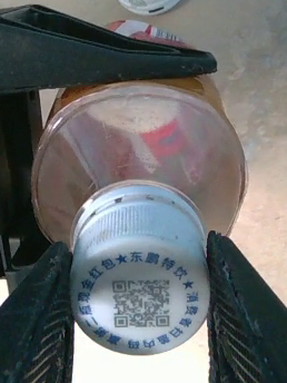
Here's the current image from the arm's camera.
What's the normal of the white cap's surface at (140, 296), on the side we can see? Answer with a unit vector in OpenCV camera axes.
x=0.02, y=0.44, z=-0.90
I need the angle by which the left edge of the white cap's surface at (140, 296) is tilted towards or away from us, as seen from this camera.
1 deg towards
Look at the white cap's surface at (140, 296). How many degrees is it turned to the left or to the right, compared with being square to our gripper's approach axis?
2 deg right
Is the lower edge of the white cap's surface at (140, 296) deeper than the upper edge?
Yep
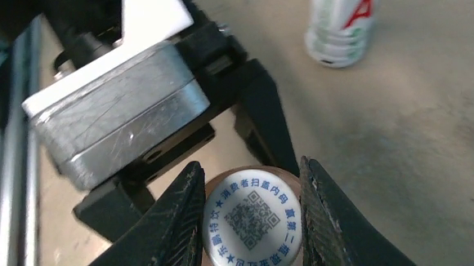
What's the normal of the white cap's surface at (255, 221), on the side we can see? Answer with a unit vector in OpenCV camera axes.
x=-0.03, y=-0.37, z=-0.93
